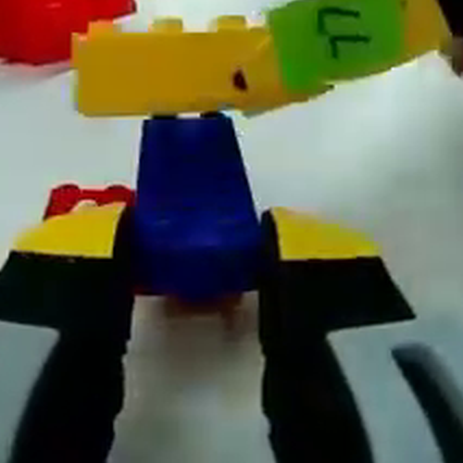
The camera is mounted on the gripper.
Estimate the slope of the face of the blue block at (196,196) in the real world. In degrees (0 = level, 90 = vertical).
8 deg
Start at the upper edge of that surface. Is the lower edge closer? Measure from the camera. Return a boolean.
true
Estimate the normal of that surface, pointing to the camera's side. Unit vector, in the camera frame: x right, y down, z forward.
x=0.03, y=-0.66, z=-0.75
